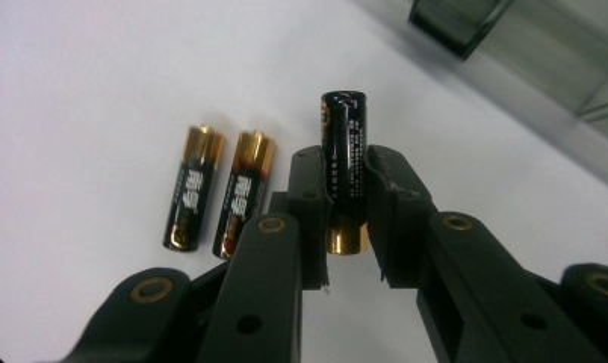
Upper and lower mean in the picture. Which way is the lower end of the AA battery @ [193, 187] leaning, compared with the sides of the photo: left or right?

left

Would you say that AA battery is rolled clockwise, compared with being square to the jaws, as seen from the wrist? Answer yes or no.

yes

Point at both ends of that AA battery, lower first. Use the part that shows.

[177, 250] and [208, 126]

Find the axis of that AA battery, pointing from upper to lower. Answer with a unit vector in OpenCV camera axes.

(-0.25, 0.97, 0.02)

